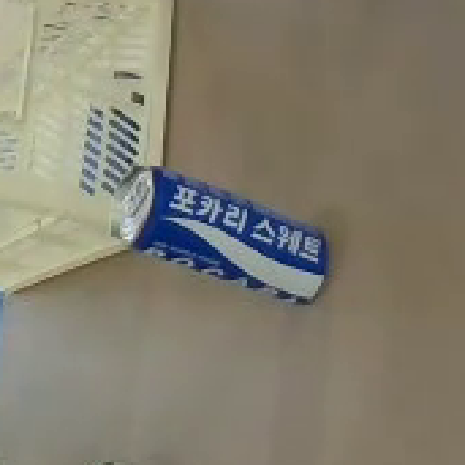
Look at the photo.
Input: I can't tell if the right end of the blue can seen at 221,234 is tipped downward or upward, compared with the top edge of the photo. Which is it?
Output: down
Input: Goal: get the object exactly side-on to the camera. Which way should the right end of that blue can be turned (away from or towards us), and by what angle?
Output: turn it towards us by 26 deg
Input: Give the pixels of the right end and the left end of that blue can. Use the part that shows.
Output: 326,272 and 115,199
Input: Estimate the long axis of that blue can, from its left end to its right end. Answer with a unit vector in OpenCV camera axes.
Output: x=0.85, y=0.28, z=0.45
